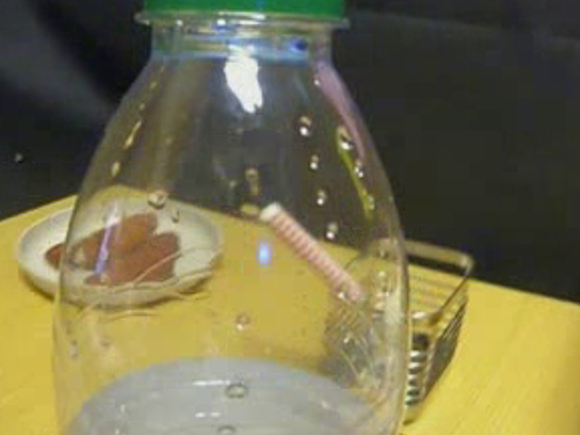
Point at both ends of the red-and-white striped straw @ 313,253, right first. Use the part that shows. 362,301 and 264,206
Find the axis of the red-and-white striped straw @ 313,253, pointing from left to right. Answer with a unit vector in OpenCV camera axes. (0.64, 0.72, 0.28)
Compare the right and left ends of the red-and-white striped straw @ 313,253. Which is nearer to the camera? the left end
